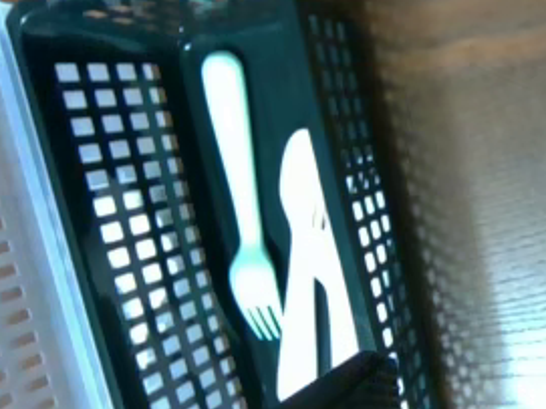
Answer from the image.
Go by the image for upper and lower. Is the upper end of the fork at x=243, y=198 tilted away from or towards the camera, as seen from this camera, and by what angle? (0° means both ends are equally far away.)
5 degrees towards the camera.
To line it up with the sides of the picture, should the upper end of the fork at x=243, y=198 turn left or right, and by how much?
Turn it 8 degrees right.
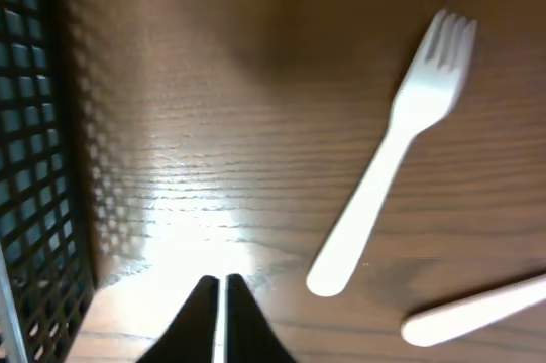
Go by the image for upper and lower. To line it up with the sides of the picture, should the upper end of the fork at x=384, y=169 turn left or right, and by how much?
Turn it 28 degrees left.
